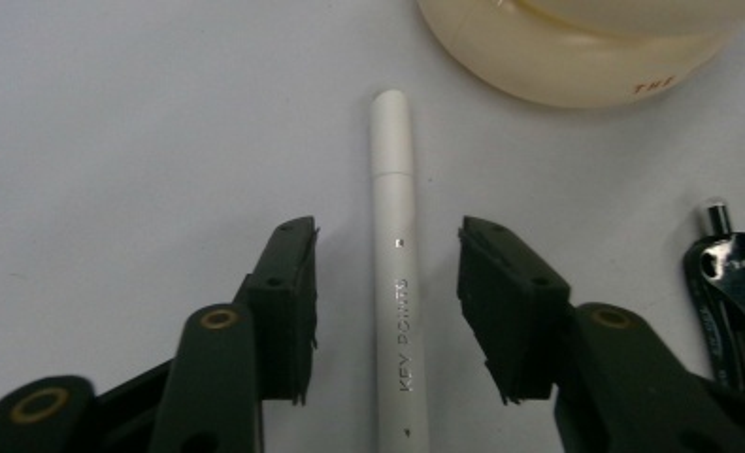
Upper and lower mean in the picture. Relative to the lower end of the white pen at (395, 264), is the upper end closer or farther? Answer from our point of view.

Farther

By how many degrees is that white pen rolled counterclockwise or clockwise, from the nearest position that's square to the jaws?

Counterclockwise by 1 degree

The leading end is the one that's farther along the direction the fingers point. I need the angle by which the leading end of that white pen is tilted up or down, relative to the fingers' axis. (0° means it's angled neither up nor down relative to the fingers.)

Up by 60 degrees

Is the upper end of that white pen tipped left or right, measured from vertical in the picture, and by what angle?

Left by 3 degrees

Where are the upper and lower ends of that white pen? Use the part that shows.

(387, 91) and (403, 452)

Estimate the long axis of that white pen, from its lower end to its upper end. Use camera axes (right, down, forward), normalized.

[-0.03, -0.97, 0.22]

